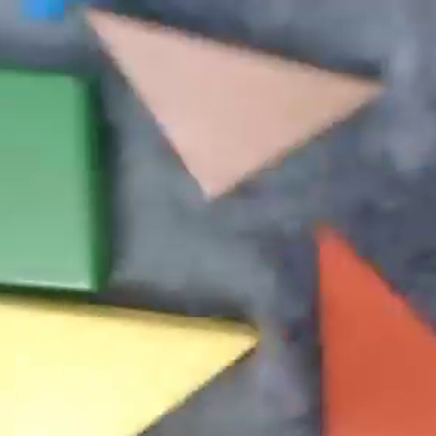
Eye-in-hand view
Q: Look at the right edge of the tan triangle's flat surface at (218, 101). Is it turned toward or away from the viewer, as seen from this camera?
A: Toward.
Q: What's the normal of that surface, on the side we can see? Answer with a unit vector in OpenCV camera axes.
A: [-0.16, 0.25, -0.96]
